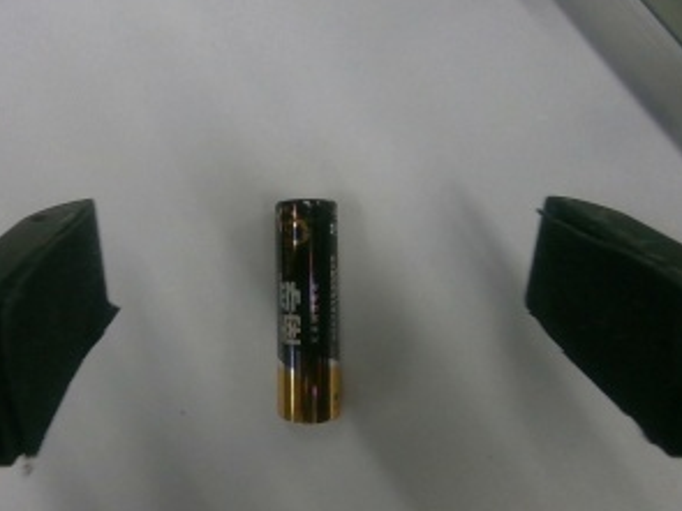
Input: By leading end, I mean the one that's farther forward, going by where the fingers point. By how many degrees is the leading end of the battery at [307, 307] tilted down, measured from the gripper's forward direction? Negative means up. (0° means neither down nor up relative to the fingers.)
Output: -70
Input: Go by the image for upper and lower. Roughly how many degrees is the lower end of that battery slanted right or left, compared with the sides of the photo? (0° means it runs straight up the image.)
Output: 1 deg right.
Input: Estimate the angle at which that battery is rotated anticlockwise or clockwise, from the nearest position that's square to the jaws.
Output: 1 deg anticlockwise.
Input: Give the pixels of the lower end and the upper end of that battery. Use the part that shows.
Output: [309, 421] and [306, 199]
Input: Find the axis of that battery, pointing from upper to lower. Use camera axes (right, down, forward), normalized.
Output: [0.01, 1.00, 0.01]
